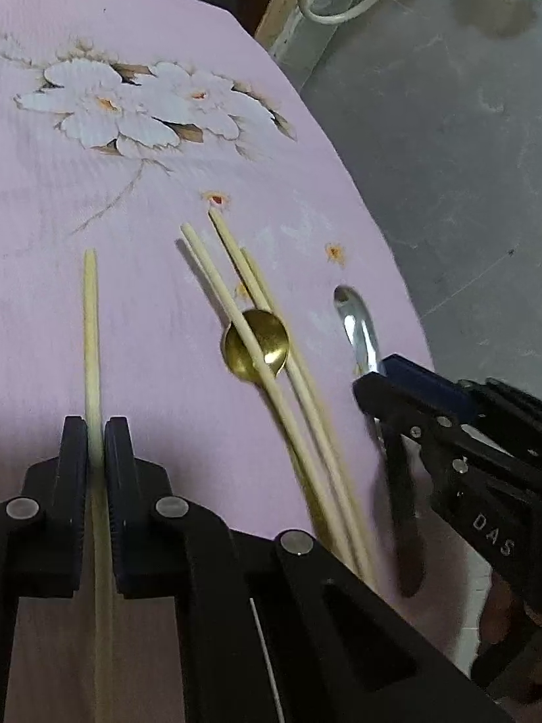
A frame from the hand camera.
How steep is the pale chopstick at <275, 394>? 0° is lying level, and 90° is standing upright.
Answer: 3°
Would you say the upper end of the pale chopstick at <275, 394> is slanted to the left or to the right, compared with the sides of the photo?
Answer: left
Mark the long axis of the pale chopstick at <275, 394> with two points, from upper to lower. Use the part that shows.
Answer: <182, 225> and <348, 568>
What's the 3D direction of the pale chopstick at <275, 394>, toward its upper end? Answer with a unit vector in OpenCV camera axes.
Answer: [-0.48, -0.88, 0.00]
